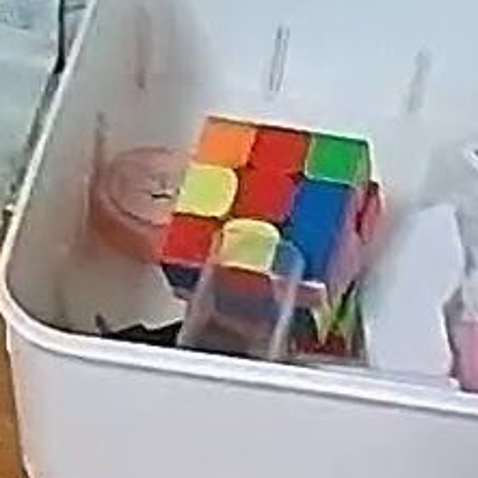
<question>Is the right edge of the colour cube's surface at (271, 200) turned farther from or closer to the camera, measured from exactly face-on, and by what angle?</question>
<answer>8 deg closer to the camera</answer>
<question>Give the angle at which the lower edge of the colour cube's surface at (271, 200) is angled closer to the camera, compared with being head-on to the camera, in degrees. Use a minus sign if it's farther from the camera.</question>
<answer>32</answer>
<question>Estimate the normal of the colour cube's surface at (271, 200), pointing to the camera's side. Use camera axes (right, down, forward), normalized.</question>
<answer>x=-0.14, y=-0.50, z=-0.86</answer>
